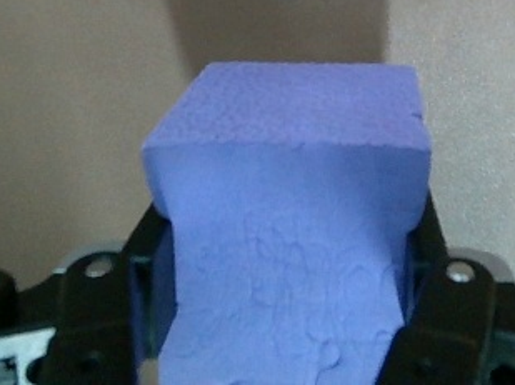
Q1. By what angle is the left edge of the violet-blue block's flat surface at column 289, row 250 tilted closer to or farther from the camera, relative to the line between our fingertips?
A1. farther by 2 degrees

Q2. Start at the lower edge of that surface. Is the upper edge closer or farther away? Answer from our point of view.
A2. closer

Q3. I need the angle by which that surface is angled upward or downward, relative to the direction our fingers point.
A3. down by 6 degrees

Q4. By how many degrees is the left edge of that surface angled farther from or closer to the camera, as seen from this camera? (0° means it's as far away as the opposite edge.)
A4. farther by 7 degrees

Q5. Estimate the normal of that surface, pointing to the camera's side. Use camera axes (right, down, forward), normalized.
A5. (-0.15, 0.47, -0.87)

